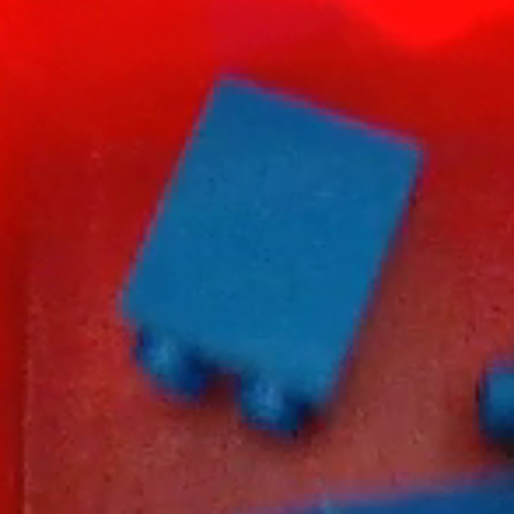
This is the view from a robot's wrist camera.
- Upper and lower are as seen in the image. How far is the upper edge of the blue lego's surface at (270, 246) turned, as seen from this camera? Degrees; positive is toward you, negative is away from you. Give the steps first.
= Normal (right, down, forward): [-0.05, -0.23, -0.97]
Result: -14
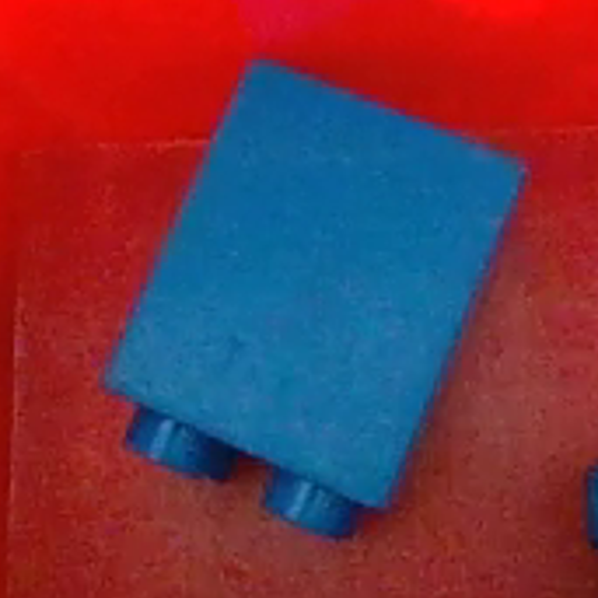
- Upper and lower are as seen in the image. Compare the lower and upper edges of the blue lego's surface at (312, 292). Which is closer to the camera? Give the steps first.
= Normal (right, down, forward): [-0.10, -0.16, -0.98]
Result: lower
